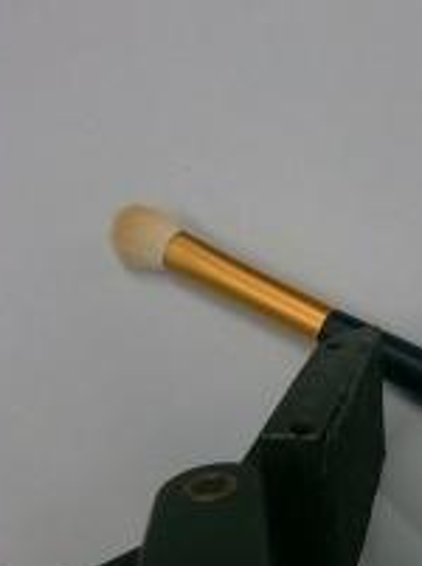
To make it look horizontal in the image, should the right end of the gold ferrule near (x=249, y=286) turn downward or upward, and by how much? turn it 26° up
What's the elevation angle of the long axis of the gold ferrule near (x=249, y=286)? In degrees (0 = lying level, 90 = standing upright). 0°
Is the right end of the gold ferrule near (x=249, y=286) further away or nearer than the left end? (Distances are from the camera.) nearer
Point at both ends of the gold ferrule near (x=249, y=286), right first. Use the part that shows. (x=324, y=323) and (x=167, y=246)
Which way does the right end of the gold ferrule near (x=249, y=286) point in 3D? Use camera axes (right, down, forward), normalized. [0.75, 0.39, -0.54]
